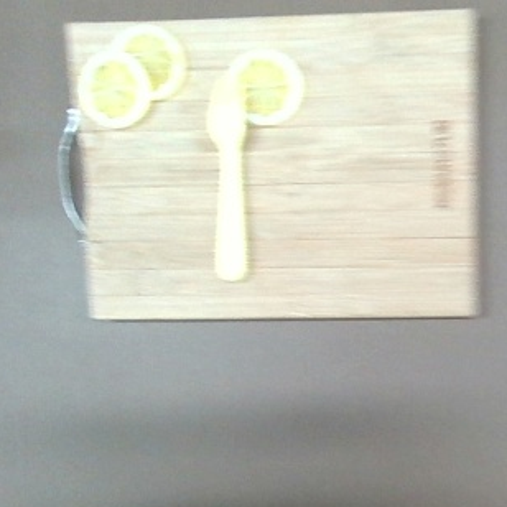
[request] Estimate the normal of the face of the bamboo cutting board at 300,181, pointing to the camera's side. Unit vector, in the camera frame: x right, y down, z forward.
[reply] x=-0.41, y=-0.07, z=-0.91
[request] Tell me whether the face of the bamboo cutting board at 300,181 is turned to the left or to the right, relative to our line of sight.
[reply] Left
